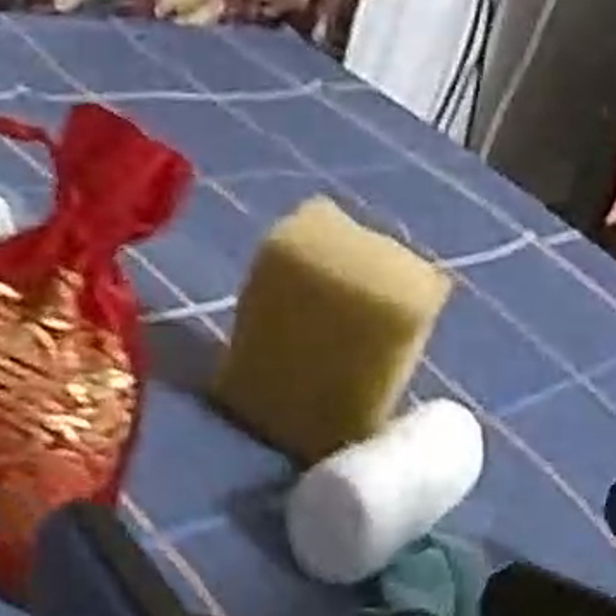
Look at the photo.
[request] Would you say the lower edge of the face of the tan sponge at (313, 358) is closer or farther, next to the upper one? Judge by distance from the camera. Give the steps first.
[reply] Normal (right, down, forward): [-0.29, 0.38, -0.88]
Result: Farther
